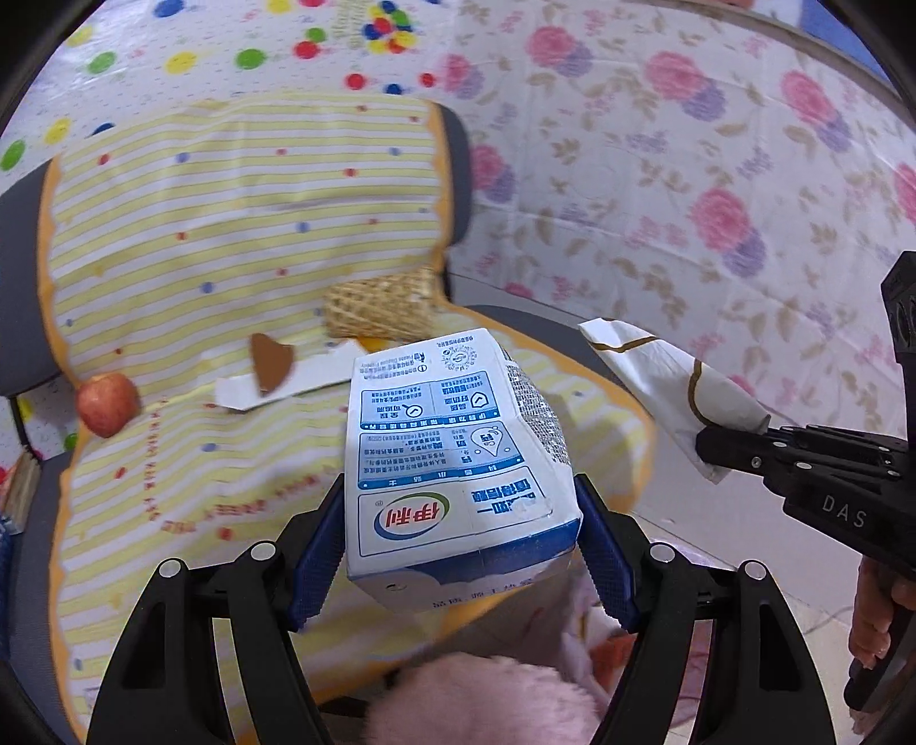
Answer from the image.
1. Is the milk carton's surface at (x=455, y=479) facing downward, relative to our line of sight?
no
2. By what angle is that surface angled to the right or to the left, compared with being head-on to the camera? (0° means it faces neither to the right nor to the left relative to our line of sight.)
to the left by 5 degrees
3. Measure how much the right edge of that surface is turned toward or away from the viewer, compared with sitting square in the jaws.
toward the viewer by 4 degrees
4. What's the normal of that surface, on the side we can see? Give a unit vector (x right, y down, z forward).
(-0.06, -0.83, -0.55)
